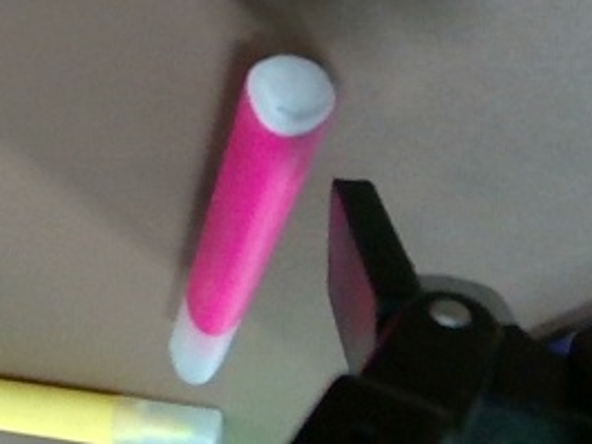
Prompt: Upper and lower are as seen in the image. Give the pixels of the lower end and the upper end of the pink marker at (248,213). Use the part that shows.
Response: (187,383) and (303,58)

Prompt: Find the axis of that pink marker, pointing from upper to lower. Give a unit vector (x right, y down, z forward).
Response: x=-0.22, y=0.47, z=0.85

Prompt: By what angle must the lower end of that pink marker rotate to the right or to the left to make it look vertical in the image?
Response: Turn it right by 20°.

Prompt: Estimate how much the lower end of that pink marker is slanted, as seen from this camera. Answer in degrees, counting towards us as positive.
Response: -63

